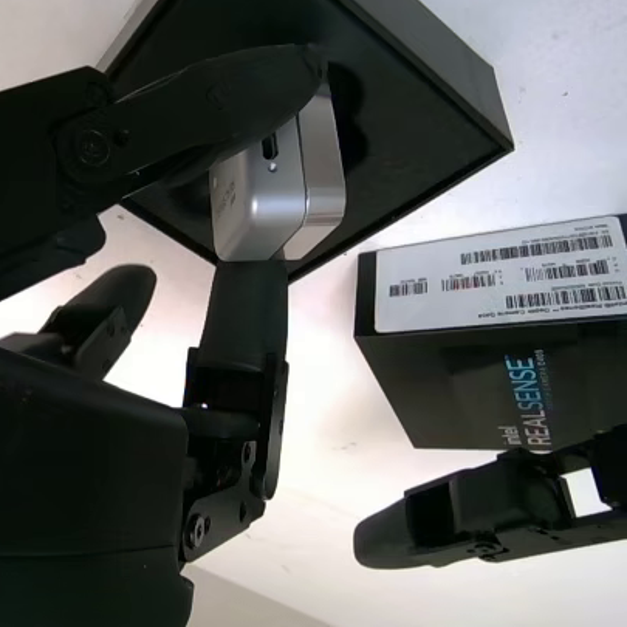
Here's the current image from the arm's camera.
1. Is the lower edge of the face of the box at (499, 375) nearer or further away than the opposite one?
Further away
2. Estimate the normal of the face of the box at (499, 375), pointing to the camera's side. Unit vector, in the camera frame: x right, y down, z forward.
[-0.13, 0.81, -0.57]
